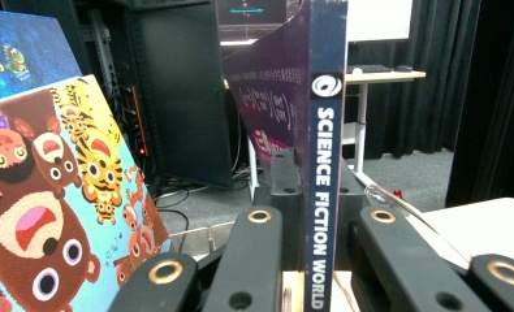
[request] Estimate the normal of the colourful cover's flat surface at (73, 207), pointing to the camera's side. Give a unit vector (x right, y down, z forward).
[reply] x=0.97, y=-0.24, z=-0.03
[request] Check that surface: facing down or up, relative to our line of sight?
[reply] Up.
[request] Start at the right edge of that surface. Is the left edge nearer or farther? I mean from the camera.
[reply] Nearer.
